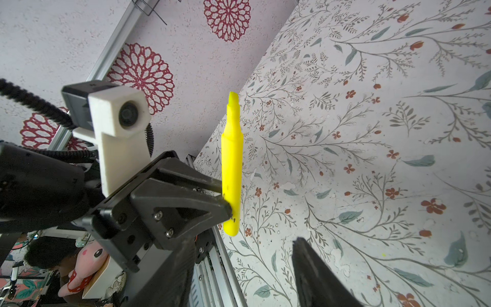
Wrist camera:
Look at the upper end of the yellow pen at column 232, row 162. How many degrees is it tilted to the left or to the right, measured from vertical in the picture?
Left by 1 deg.
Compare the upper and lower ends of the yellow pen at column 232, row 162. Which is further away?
Lower.
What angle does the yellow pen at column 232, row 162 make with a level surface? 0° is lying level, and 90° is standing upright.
40 deg.
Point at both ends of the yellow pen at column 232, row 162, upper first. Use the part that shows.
column 232, row 92 and column 233, row 236
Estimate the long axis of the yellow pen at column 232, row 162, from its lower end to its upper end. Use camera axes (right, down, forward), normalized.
(0.03, -0.86, -0.50)
